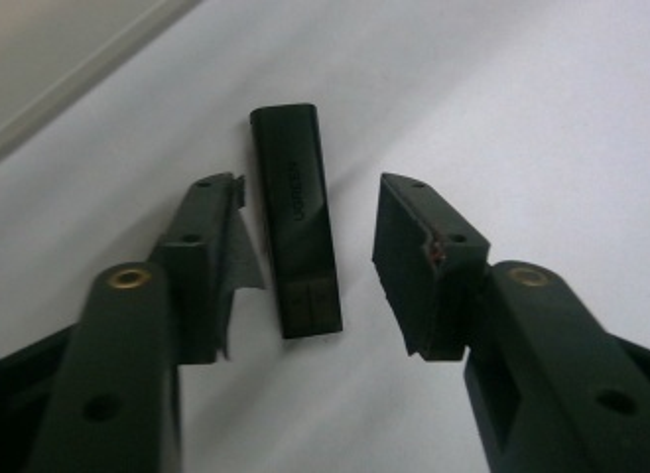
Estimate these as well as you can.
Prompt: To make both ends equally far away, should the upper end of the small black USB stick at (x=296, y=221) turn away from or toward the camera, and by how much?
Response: turn it 6 degrees toward the camera

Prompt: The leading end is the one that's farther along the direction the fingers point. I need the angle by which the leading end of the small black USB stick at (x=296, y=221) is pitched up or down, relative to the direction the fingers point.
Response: 68 degrees up

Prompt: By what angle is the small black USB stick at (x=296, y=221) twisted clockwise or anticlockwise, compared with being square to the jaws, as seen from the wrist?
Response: 8 degrees anticlockwise

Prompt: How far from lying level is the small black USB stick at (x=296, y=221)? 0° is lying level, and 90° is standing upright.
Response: 3 degrees

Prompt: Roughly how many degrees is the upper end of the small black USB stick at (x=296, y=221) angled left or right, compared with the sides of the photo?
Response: 8 degrees left

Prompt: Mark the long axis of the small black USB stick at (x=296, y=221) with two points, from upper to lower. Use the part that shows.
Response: (x=281, y=105) and (x=312, y=334)

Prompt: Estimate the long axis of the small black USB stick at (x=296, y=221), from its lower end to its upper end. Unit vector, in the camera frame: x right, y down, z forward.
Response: [-0.14, -0.99, 0.06]

